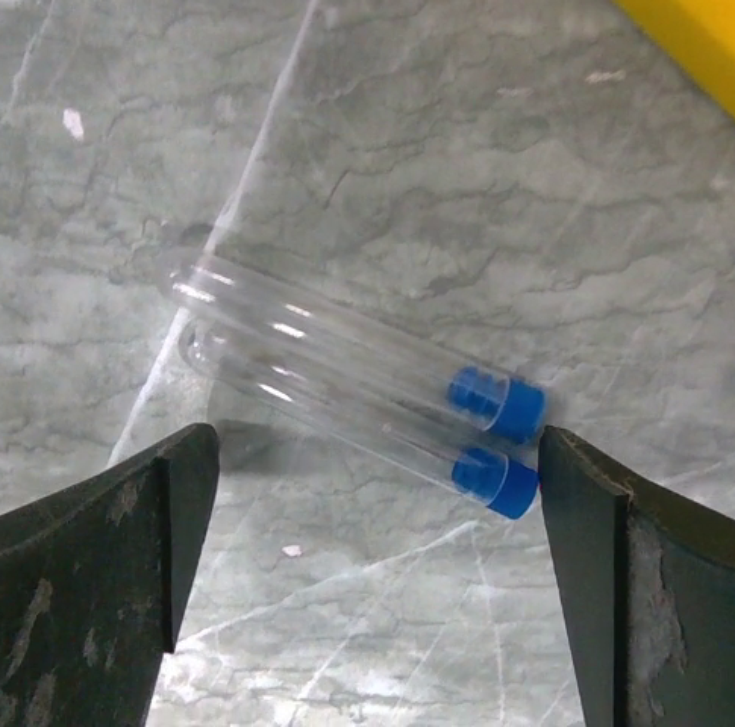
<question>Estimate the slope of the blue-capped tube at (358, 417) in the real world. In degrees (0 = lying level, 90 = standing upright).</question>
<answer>2°</answer>
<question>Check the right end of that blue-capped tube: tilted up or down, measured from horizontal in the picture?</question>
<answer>Down</answer>
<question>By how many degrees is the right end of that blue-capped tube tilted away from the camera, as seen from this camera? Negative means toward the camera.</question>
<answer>7</answer>
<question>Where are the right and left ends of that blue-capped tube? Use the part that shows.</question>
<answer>(533, 499) and (180, 334)</answer>
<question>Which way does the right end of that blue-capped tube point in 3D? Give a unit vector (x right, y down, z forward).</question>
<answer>(0.90, 0.43, 0.09)</answer>
